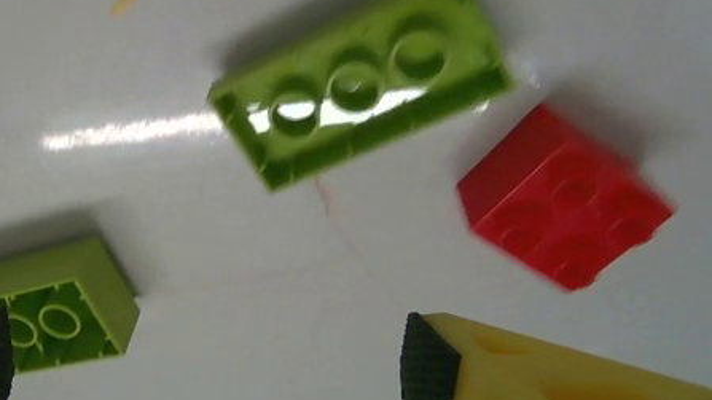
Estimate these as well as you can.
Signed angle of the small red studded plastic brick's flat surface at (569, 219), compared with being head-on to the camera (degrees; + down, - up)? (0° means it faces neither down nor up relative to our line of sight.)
31
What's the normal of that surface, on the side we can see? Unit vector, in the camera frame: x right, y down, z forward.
x=0.01, y=0.48, z=-0.88
